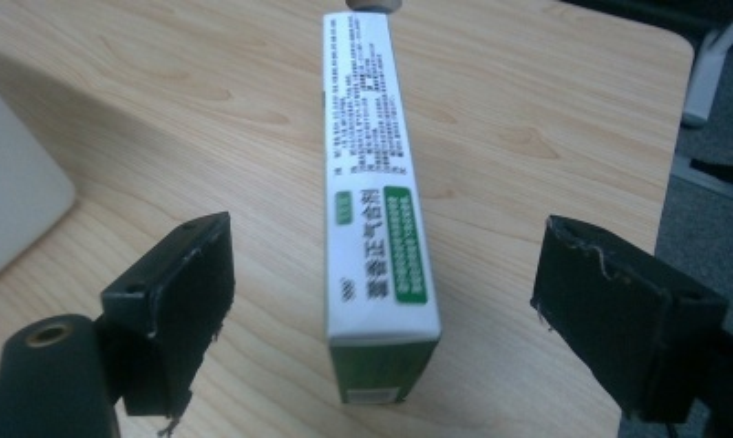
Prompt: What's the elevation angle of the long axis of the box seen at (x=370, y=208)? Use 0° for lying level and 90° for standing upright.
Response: 1°

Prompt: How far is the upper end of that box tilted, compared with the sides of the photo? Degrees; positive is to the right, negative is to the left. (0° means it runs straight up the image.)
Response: -3

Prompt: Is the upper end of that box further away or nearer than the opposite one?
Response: Further away

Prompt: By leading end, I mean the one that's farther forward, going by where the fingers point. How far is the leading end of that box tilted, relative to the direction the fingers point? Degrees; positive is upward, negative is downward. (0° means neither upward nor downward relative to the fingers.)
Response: 40

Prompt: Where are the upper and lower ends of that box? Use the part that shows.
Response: (x=358, y=10) and (x=381, y=402)

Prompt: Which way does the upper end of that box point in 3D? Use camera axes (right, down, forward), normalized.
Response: [-0.04, -0.85, 0.53]

